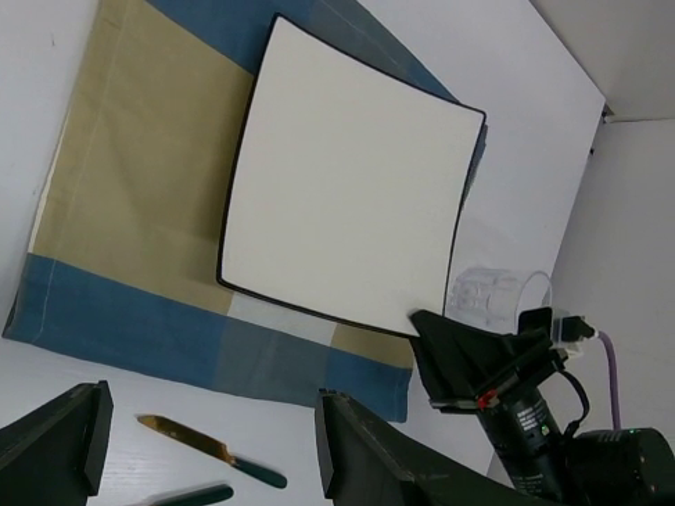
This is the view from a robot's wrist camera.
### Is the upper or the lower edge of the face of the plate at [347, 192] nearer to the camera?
the lower edge

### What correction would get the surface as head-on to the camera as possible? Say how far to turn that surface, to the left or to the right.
turn it to the left by 30 deg

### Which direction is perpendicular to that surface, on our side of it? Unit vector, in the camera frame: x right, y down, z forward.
x=0.48, y=-0.13, z=-0.87

